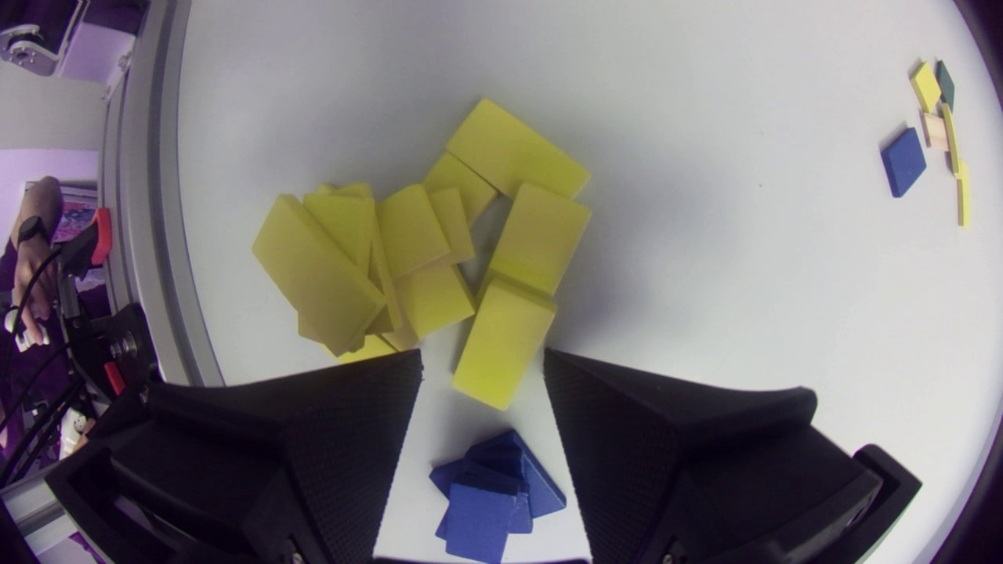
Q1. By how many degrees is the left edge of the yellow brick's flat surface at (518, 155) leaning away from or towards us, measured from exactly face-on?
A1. Away from us by 6°

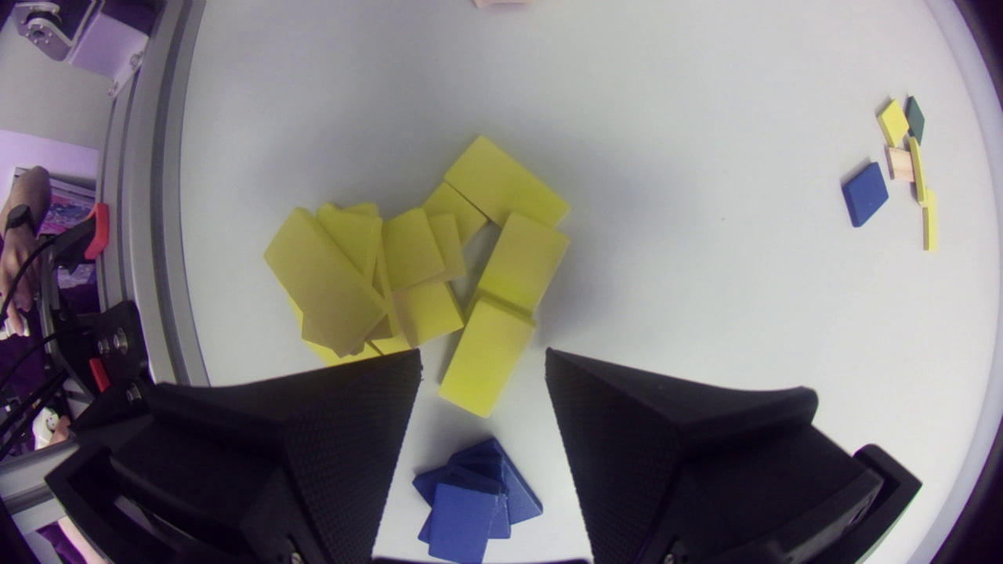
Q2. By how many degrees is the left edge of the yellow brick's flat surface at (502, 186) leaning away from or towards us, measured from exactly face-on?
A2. Away from us by 4°

